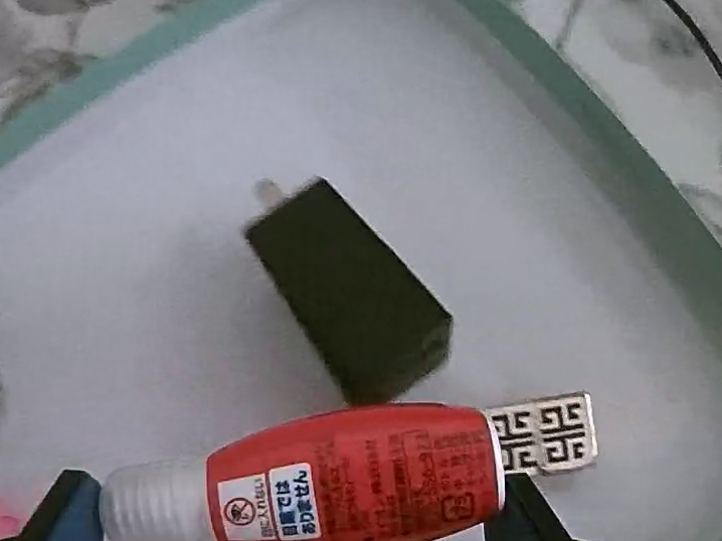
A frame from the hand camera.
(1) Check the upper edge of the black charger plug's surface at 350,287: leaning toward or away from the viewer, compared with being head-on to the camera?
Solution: Away.
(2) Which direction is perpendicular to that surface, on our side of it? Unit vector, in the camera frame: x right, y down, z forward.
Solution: x=-0.09, y=-0.41, z=-0.91
